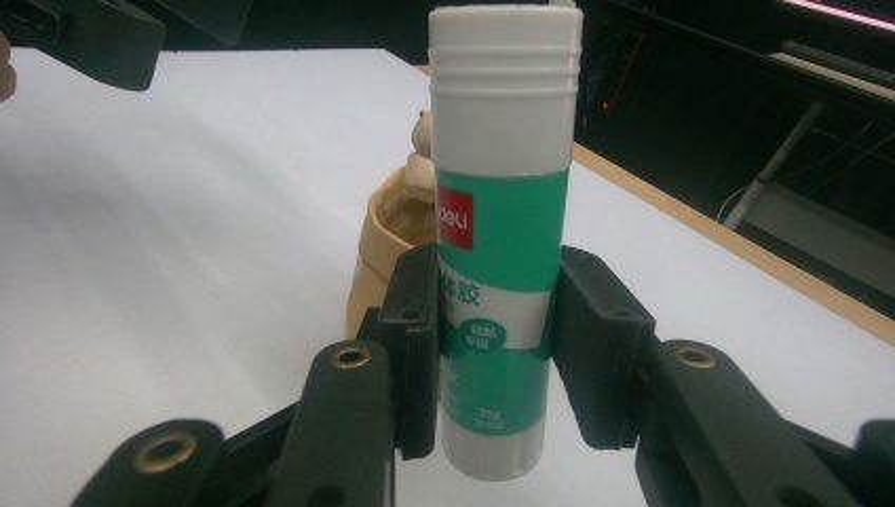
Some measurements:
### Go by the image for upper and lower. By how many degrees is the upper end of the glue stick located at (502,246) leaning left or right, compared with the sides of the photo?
Right by 4 degrees.

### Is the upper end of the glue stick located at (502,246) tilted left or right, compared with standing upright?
Left.

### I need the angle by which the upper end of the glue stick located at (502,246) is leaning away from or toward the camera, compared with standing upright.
Away from the camera by 11 degrees.

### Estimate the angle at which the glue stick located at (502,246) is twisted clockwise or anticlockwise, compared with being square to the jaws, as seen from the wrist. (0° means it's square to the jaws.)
Clockwise by 1 degree.

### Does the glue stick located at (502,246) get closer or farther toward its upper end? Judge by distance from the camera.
Closer.

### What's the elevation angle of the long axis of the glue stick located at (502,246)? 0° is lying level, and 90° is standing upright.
70 degrees.

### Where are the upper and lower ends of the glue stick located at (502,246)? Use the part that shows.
(518,7) and (486,479)

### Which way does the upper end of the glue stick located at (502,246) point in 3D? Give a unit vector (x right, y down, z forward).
(0.02, -0.93, -0.37)

